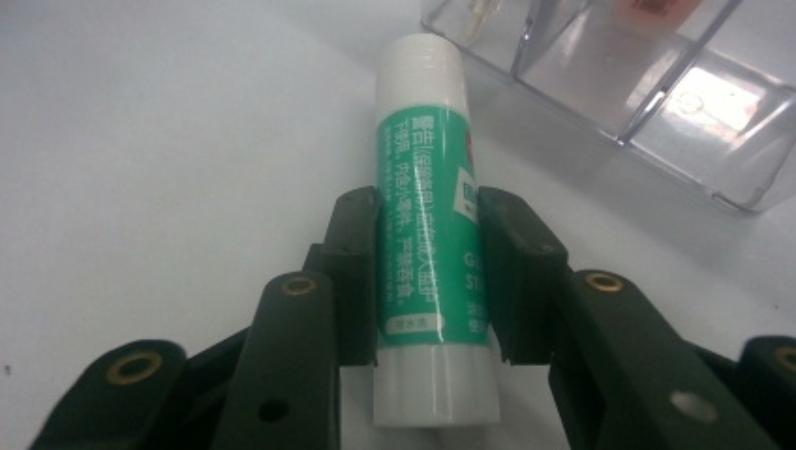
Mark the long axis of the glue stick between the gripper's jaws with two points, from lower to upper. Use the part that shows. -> 433,426 and 422,35
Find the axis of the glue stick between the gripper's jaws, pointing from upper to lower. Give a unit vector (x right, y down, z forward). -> (0.00, 0.94, -0.33)
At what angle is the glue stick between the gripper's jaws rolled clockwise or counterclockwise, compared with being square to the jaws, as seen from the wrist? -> 0 degrees.
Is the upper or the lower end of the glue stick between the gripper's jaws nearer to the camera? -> The lower end.
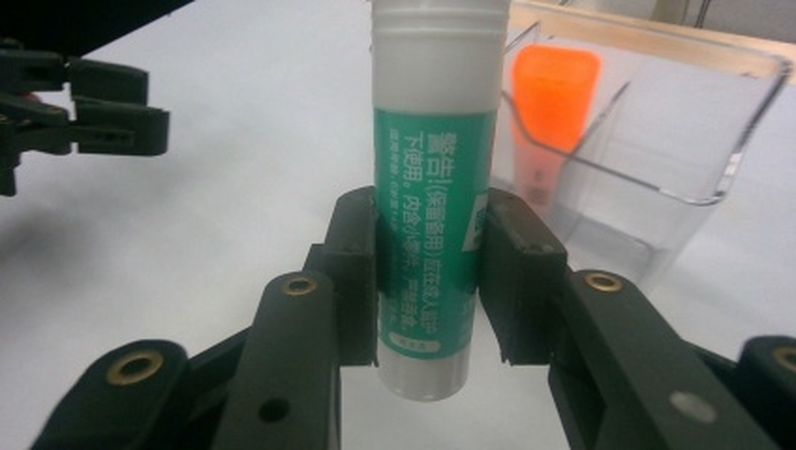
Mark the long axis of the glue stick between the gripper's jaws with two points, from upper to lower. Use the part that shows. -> 437,0 and 426,399
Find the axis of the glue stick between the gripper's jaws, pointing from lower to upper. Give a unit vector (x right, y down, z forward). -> (0.00, -0.94, -0.33)
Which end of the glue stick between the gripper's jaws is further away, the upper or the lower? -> The lower end.
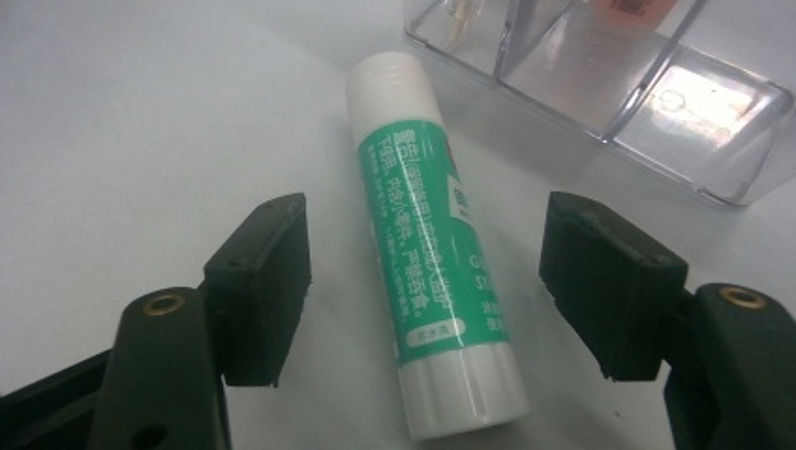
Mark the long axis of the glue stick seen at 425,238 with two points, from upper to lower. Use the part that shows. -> 378,53 and 473,430
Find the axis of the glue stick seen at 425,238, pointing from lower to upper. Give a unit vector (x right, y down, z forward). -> (-0.20, -0.88, 0.42)
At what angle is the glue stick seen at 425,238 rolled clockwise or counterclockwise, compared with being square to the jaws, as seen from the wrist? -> 16 degrees counterclockwise.
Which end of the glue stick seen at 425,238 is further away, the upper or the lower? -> The upper end.
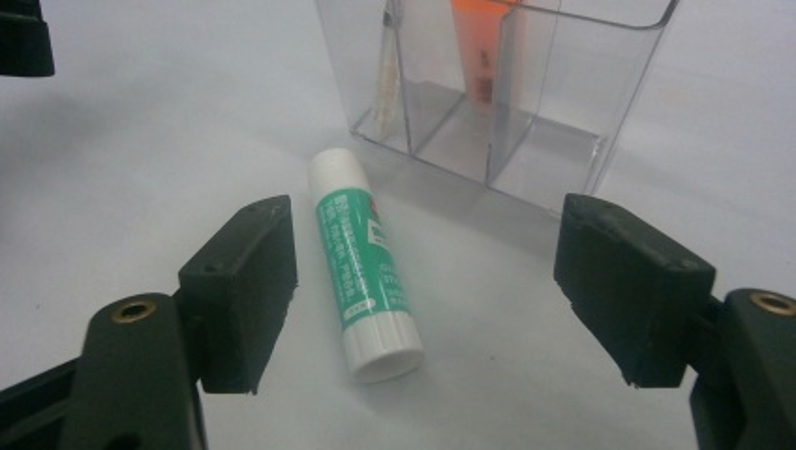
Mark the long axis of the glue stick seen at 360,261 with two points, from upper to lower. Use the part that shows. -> 331,149 and 390,378
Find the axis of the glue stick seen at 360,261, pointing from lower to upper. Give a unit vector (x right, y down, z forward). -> (-0.27, -0.77, 0.57)
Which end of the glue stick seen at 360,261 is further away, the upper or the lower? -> The upper end.
